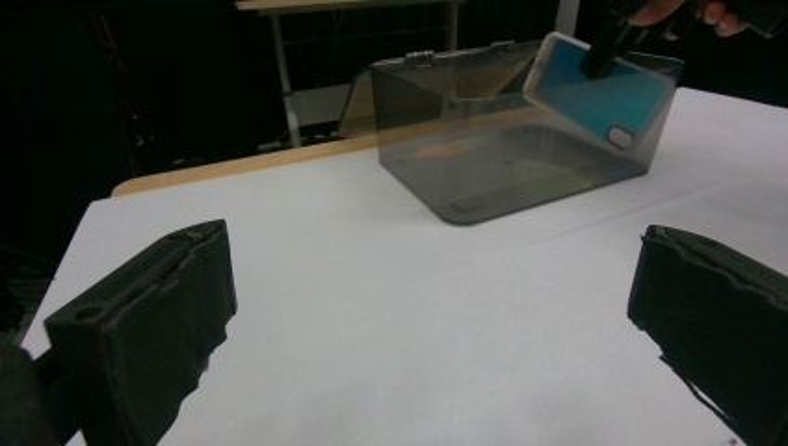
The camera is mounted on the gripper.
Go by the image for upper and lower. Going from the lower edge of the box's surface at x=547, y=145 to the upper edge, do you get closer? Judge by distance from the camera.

Yes

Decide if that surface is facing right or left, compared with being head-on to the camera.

Right

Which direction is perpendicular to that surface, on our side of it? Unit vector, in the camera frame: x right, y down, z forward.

x=0.39, y=0.49, z=-0.78

